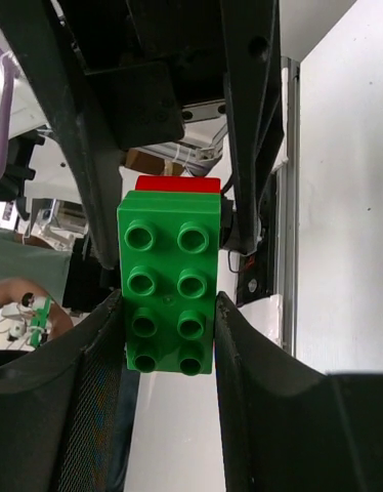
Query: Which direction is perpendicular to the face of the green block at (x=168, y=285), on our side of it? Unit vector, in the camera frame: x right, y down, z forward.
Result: [-0.04, 0.39, -0.92]
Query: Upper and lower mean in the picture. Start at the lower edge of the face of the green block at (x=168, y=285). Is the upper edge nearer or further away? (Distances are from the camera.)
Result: nearer
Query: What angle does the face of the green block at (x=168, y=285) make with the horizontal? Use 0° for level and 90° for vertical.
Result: 76°
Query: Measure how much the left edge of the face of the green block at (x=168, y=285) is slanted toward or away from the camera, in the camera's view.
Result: 6° away
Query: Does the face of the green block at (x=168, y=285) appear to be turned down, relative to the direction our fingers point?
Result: no
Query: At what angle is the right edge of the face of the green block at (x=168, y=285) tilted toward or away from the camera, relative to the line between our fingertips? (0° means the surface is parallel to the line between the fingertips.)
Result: 3° toward
